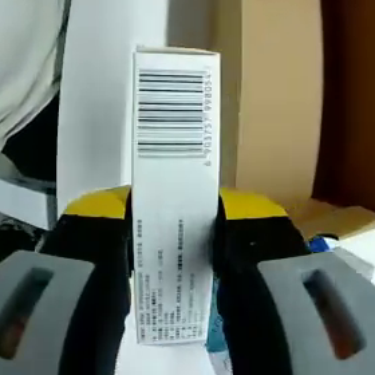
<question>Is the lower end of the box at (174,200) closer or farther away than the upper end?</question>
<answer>Farther away</answer>
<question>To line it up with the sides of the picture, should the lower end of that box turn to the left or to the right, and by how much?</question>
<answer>Turn it 1° to the right</answer>
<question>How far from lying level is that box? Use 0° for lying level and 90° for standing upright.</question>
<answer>5°</answer>
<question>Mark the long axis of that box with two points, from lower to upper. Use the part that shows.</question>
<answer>(172,345) and (175,50)</answer>
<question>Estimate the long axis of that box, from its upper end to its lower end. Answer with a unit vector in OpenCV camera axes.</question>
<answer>x=-0.01, y=0.97, z=0.24</answer>
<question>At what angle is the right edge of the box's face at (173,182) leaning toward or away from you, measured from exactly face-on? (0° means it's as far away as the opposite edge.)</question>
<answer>7° away from me</answer>
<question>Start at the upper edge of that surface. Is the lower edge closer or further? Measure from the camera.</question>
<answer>Further</answer>
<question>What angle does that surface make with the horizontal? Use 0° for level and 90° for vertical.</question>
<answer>5°</answer>
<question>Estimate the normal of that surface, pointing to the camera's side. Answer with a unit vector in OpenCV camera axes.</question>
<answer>x=0.17, y=0.24, z=-0.95</answer>
